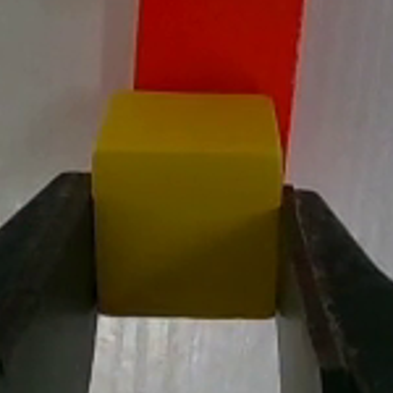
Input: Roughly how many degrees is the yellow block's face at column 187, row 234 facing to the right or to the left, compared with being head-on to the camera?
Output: 0°
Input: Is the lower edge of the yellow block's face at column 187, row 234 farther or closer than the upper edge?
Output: farther
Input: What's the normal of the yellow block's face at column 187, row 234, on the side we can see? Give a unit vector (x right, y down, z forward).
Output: x=0.01, y=0.35, z=-0.94
